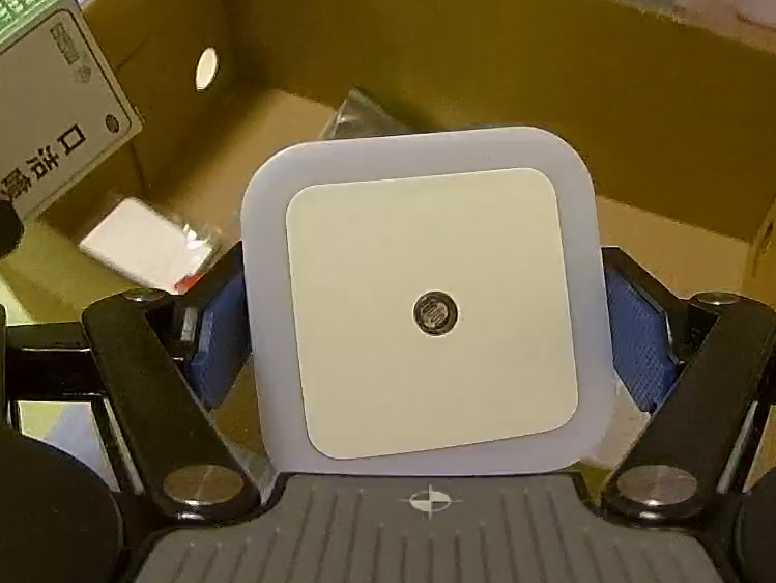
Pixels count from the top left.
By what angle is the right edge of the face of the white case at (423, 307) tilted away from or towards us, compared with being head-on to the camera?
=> 7° away from us
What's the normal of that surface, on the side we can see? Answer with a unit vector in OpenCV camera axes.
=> [0.08, -0.01, -1.00]
